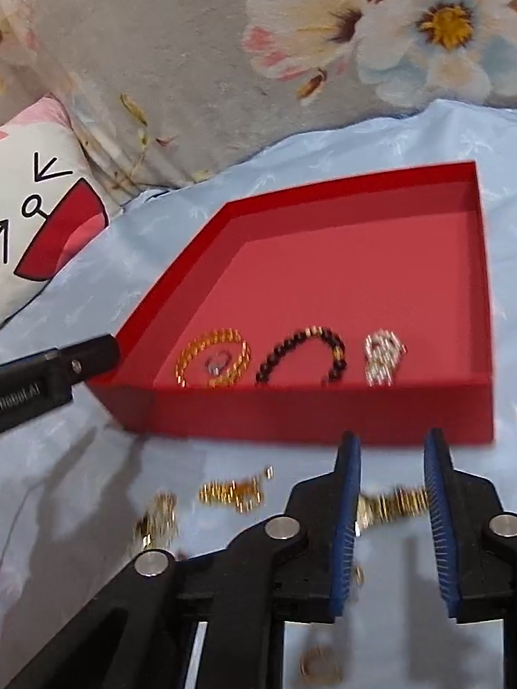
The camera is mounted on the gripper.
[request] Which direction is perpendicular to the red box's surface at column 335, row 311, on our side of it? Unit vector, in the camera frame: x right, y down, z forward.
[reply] (-0.39, -0.71, -0.59)
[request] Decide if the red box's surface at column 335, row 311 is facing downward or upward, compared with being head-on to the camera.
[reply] Up.
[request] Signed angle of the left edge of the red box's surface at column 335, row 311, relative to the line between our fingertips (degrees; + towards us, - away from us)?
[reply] -11
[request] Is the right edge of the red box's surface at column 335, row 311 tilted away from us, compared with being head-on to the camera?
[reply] No.
